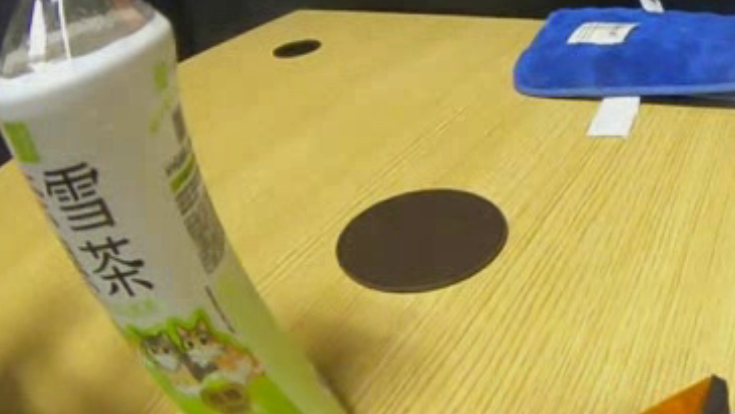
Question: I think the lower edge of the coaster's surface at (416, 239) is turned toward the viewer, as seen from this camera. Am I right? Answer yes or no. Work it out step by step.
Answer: Normal (right, down, forward): (-0.22, -0.84, -0.50)
Result: Yes

